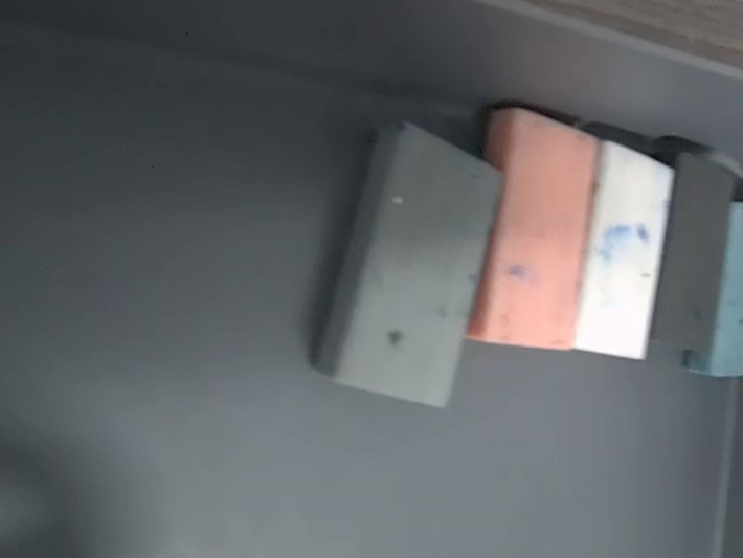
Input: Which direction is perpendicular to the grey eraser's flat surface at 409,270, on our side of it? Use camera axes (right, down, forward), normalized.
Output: x=0.43, y=0.14, z=-0.89
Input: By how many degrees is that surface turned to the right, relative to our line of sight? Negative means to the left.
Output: 29
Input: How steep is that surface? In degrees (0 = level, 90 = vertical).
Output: 4°
